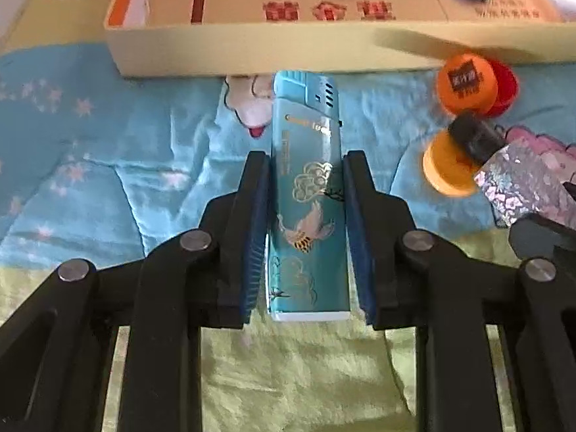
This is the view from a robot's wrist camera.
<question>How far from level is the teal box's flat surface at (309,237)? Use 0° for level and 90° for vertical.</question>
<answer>12 degrees</answer>
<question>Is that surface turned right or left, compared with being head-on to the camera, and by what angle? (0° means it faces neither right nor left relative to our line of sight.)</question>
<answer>right by 7 degrees</answer>
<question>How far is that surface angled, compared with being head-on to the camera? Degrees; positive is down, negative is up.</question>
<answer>-6</answer>
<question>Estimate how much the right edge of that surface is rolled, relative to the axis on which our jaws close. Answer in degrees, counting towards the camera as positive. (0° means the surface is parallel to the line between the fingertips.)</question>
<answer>-6</answer>
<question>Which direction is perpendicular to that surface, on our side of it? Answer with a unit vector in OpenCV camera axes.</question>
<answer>x=0.07, y=-0.16, z=-0.98</answer>
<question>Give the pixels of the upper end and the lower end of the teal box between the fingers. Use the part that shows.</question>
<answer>(306,71) and (308,320)</answer>
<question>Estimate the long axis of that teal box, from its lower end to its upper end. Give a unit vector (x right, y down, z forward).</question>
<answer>x=0.01, y=-0.98, z=0.21</answer>
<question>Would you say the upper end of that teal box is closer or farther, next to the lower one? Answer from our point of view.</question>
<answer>farther</answer>
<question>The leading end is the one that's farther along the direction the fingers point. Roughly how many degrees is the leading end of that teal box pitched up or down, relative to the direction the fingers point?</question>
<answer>up by 40 degrees</answer>
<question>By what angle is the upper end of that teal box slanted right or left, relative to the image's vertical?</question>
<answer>0 degrees</answer>
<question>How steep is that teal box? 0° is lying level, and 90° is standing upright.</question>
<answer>9 degrees</answer>
